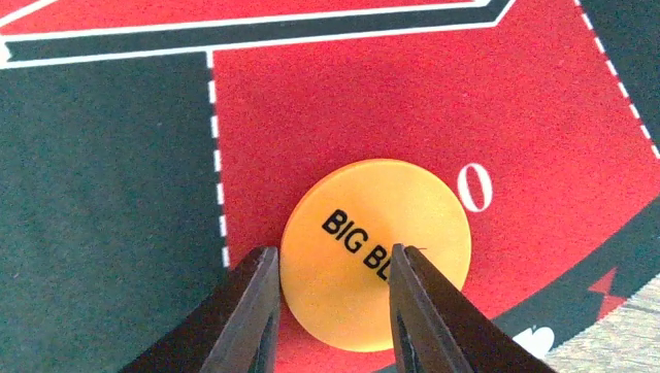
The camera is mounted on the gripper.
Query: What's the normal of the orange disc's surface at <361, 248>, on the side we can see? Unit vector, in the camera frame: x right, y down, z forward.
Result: [0.18, 0.25, -0.95]
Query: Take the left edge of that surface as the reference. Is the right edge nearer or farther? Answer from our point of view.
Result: farther
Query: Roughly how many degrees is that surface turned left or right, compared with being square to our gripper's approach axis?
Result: right by 12 deg
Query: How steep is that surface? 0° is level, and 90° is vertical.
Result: 3 deg
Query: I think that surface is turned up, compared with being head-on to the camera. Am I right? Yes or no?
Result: no
